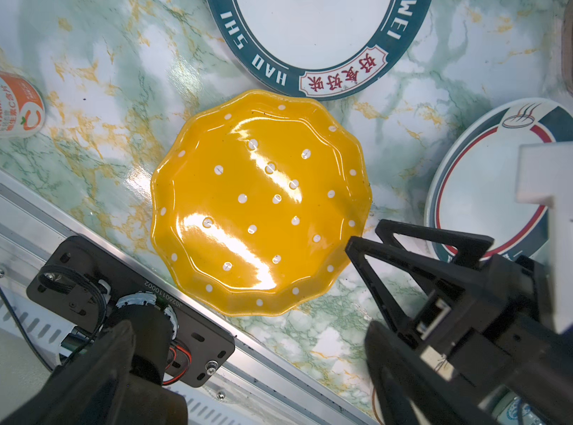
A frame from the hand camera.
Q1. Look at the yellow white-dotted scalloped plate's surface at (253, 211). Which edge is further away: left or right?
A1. The right edge.

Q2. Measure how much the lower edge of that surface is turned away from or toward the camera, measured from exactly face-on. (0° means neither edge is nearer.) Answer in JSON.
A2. {"direction": "away", "degrees": 19}

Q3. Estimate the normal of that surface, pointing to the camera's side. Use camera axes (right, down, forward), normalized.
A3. x=0.28, y=0.32, z=-0.91

